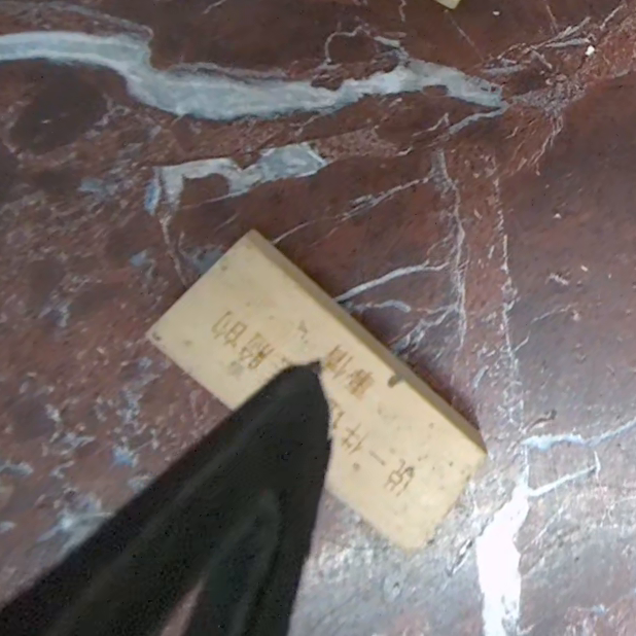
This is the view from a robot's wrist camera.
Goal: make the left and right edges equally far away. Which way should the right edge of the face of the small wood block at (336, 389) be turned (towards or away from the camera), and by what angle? Turn it 2 deg away from the camera.
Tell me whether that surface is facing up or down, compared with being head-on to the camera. Down.
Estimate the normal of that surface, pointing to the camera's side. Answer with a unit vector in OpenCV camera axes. x=-0.06, y=0.21, z=-0.98
